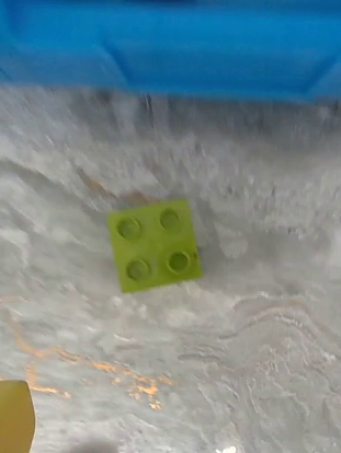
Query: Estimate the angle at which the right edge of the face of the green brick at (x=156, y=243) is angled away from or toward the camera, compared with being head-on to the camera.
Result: Toward the camera by 5 degrees
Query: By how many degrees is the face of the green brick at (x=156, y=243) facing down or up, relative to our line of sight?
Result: Up by 2 degrees
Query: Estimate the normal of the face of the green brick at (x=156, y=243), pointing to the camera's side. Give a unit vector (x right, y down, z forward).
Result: (-0.06, -0.08, -1.00)
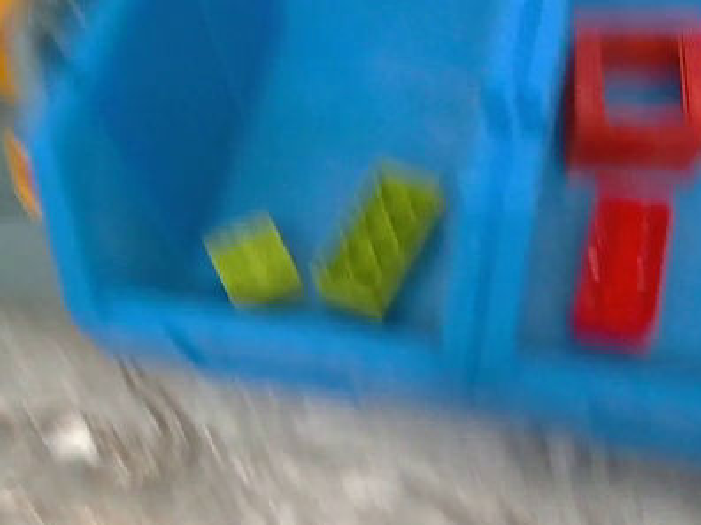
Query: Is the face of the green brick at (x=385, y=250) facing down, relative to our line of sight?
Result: No
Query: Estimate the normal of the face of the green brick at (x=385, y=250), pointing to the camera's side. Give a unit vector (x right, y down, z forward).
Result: (-0.15, -0.53, -0.83)
